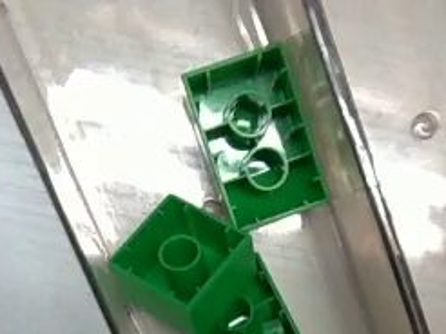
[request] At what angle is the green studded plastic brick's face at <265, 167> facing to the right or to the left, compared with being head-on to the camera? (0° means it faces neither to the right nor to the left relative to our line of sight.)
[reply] 3° right.
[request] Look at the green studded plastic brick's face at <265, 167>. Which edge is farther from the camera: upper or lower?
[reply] Upper.
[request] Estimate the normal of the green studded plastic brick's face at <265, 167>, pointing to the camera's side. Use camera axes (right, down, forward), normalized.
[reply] (0.00, -0.19, -0.98)
